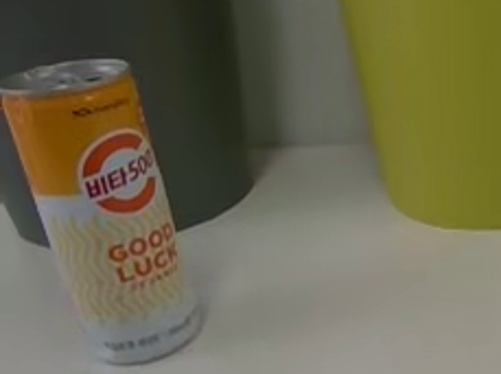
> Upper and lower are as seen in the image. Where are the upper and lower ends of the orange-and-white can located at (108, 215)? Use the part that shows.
(59, 63) and (154, 357)
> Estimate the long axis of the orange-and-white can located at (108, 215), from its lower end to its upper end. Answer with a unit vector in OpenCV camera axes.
(-0.19, -0.92, -0.34)
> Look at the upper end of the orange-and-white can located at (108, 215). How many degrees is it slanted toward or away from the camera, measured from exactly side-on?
toward the camera by 21°
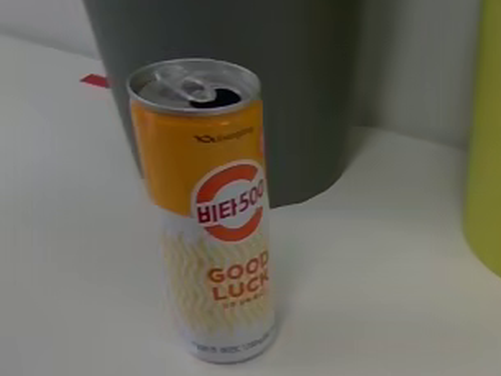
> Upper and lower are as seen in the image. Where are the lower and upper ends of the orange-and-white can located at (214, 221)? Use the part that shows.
(238, 360) and (185, 59)
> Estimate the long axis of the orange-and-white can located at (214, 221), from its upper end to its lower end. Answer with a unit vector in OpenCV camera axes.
(0.08, 0.88, 0.46)
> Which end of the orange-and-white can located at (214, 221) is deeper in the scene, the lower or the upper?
the lower end
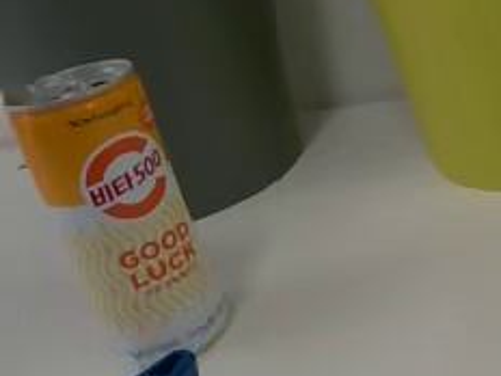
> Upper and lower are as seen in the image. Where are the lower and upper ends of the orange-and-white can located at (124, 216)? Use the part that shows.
(186, 357) and (62, 71)
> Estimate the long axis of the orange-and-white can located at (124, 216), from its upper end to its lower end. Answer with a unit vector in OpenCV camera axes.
(0.31, 0.87, 0.37)
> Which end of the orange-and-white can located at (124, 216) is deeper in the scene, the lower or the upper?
the lower end
